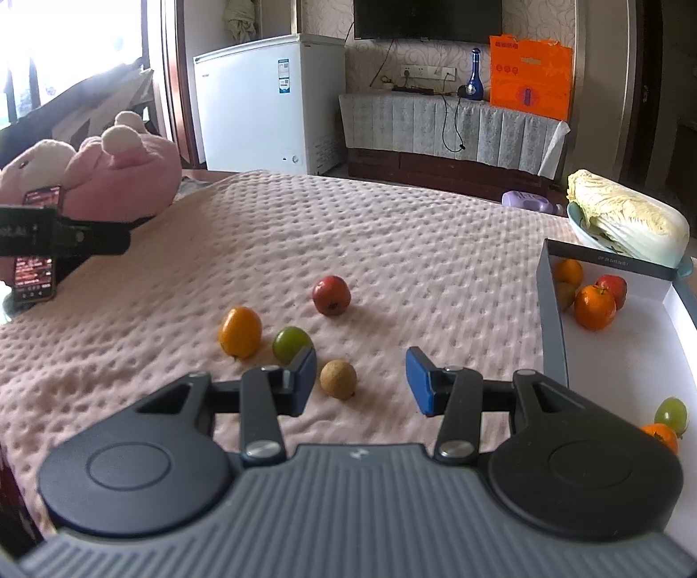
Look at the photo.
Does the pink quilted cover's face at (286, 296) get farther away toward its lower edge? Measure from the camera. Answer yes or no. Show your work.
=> Normal (right, down, forward): [-0.03, -0.79, -0.61]
Result: no
